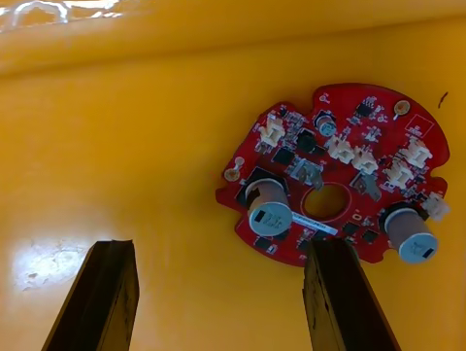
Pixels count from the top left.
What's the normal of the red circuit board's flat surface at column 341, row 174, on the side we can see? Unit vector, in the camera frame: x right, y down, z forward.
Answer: [0.07, 0.61, -0.79]
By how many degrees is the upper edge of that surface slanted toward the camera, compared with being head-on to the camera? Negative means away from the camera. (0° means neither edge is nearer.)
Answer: 39
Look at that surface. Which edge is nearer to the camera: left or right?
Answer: The left edge.
